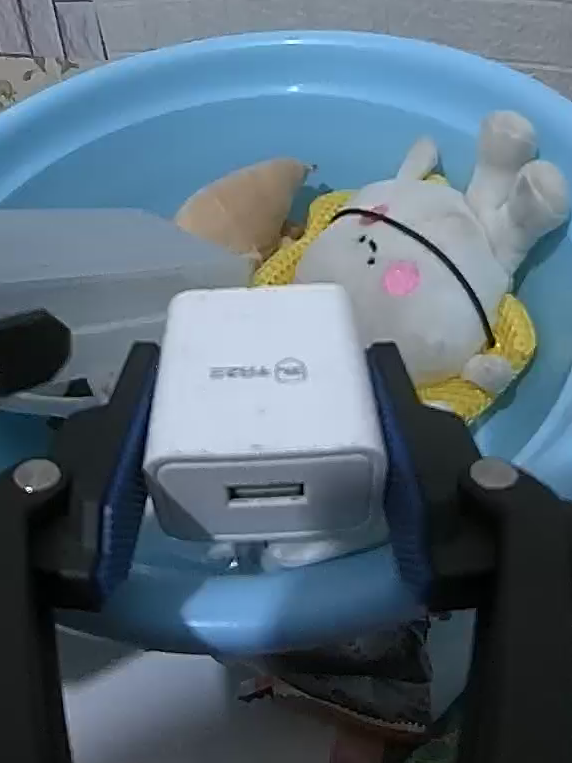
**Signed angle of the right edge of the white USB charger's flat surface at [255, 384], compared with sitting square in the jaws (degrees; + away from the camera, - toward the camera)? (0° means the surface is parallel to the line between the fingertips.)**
-3

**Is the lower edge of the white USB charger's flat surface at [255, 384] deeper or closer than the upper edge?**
closer

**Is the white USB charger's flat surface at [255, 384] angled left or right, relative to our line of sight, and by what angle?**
4° left

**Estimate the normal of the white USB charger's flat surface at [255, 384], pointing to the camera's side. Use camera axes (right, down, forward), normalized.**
[-0.03, -0.67, -0.74]

